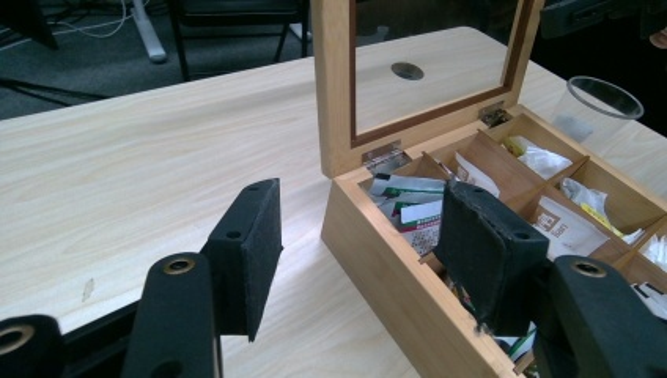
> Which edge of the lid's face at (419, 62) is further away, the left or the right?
Right
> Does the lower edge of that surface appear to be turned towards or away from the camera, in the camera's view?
Away
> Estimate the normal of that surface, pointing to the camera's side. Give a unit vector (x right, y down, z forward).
x=0.58, y=0.42, z=-0.70
